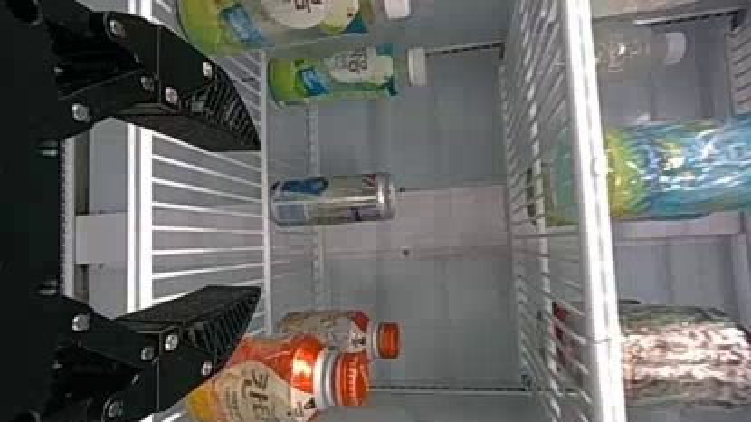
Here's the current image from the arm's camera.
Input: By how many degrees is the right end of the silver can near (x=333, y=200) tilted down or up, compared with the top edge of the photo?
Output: 4 degrees up
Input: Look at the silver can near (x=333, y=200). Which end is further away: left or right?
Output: the left end
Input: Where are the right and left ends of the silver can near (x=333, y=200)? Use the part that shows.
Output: (x=394, y=196) and (x=271, y=205)
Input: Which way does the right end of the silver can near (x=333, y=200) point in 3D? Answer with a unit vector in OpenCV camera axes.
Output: [0.98, -0.07, -0.20]
